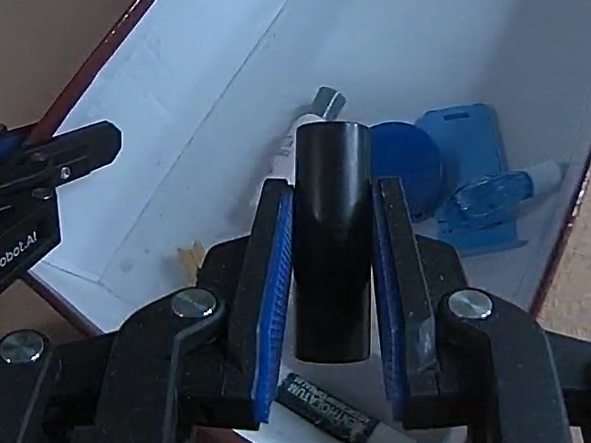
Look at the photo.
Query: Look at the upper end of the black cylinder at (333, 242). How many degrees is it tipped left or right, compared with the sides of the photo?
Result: Right by 2 degrees
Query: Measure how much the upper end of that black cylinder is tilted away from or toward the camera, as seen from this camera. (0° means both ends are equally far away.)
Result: Toward by 5 degrees
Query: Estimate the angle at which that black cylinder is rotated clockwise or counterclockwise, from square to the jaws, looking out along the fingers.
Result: Clockwise by 2 degrees
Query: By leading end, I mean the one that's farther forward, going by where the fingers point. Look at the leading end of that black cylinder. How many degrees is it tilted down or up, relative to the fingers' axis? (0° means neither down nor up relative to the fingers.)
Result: Up by 60 degrees
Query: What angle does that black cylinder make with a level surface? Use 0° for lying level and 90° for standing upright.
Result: 19 degrees
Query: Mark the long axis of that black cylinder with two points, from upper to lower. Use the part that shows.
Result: (336, 121) and (329, 363)
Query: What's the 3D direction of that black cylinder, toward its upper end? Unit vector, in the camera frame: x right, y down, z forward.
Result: x=0.04, y=-1.00, z=-0.05
